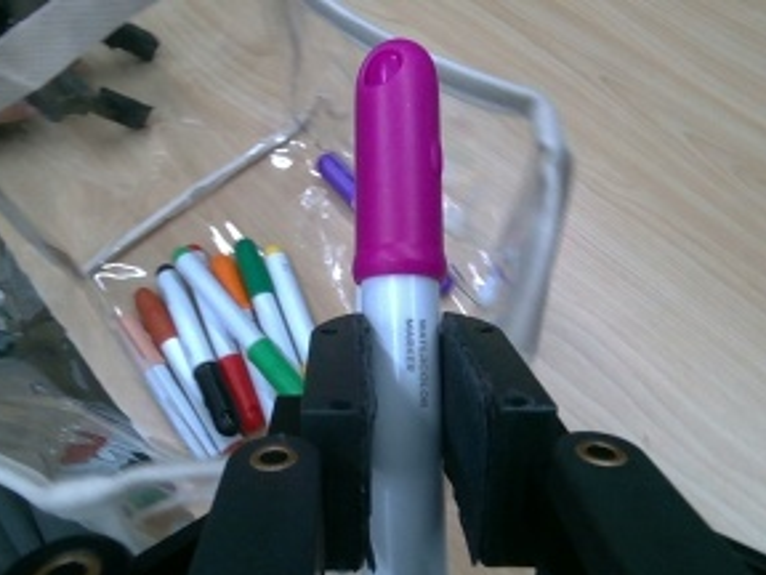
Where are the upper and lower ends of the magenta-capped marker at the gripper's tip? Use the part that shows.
x=396, y=40 and x=406, y=279

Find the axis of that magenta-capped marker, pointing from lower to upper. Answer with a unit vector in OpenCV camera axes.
(-0.03, -0.98, 0.21)

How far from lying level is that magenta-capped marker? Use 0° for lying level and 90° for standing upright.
15°

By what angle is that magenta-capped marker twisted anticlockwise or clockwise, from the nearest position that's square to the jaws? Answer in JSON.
{"direction": "anticlockwise", "degrees": 2}

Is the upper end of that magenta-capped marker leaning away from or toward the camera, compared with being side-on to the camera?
Away

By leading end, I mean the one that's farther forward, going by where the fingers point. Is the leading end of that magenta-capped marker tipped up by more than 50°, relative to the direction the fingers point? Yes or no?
Yes

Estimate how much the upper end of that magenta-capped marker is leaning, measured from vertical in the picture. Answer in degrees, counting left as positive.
2

